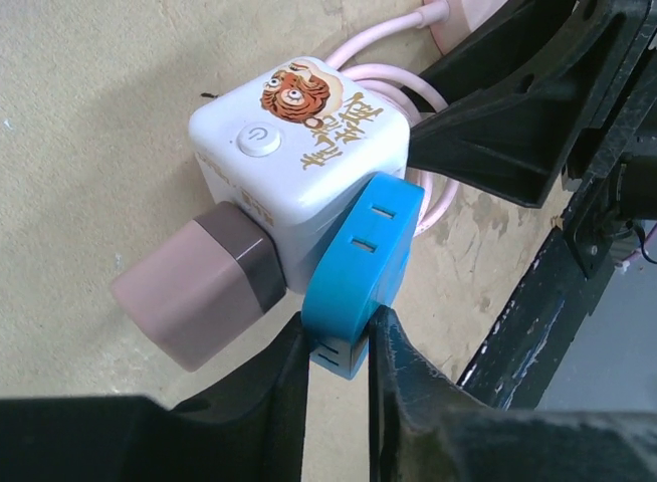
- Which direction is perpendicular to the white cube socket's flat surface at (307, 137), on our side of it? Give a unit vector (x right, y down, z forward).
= [-0.01, -0.48, -0.88]
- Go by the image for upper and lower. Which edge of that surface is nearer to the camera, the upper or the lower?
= Lower
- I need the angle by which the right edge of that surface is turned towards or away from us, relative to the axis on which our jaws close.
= Away by 3°
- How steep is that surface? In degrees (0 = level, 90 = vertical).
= 49°
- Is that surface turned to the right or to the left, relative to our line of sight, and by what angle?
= Left by 3°
